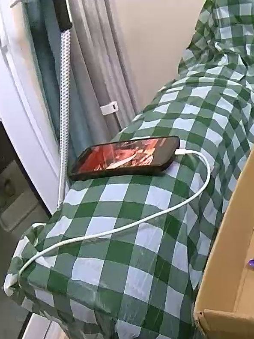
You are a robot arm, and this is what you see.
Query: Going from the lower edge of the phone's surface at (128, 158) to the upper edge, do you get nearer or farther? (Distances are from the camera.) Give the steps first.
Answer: Normal (right, down, forward): [-0.29, -0.81, -0.51]
Result: farther
